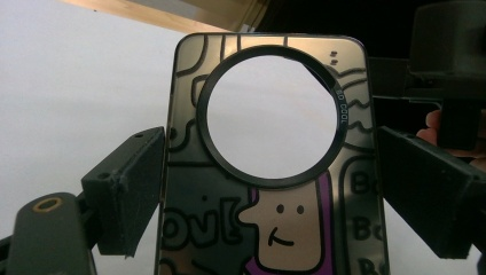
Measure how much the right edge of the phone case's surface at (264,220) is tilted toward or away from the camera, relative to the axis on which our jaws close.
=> 1° toward
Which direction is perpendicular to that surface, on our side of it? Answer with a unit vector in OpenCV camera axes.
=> x=-0.02, y=-0.24, z=-0.97
